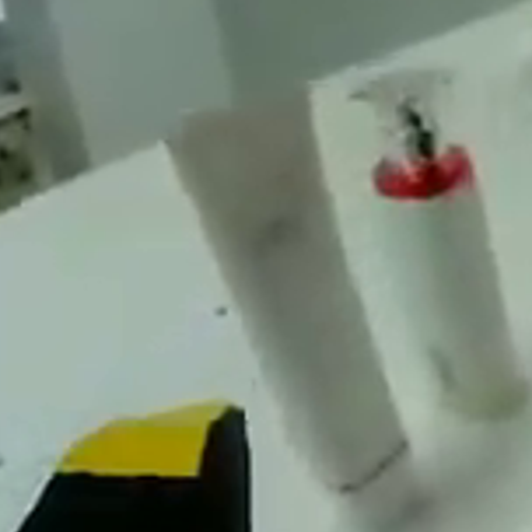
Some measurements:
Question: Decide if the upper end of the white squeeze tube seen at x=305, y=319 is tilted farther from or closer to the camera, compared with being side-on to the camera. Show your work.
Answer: Ends: upper x=236, y=106; lower x=392, y=524
Axis, lower to upper (right, down, forward): x=-0.30, y=-0.89, z=-0.34
Result: closer

